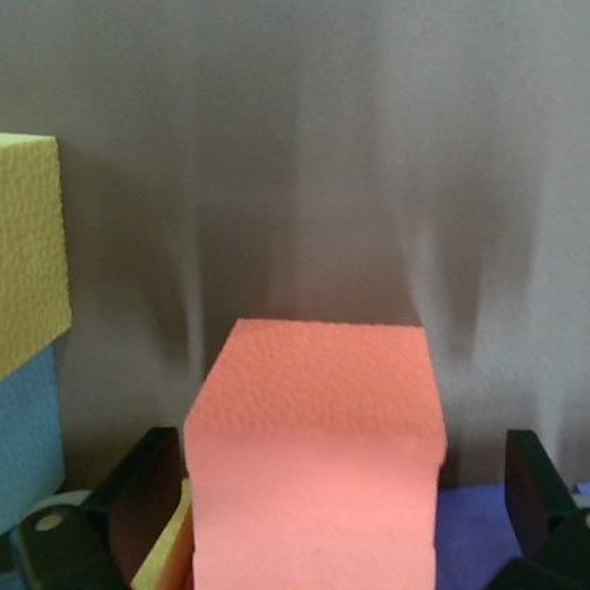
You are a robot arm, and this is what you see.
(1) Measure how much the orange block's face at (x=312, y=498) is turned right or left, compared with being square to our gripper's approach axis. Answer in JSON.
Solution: {"direction": "right", "degrees": 2}
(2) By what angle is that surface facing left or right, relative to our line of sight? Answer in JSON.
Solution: {"direction": "left", "degrees": 5}
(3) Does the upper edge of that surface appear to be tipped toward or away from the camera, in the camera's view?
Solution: Toward
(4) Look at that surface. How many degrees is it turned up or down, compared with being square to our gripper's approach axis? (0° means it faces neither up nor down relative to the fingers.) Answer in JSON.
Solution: {"direction": "down", "degrees": 12}
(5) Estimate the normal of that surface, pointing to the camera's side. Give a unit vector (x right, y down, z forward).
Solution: [-0.11, 0.36, -0.93]
